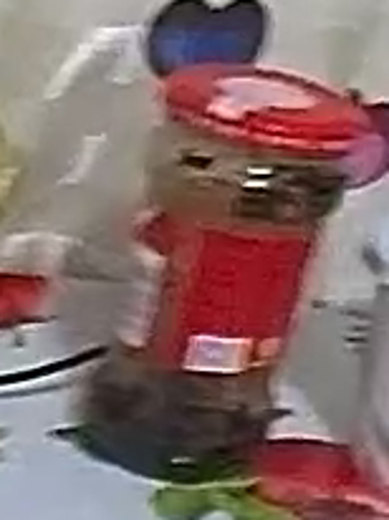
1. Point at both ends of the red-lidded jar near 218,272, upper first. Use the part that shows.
271,70 and 171,477
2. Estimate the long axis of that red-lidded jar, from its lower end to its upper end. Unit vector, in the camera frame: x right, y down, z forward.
(0.18, -0.91, -0.37)
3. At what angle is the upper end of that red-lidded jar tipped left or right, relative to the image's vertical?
14° right.
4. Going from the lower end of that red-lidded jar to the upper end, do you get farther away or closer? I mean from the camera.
Closer.
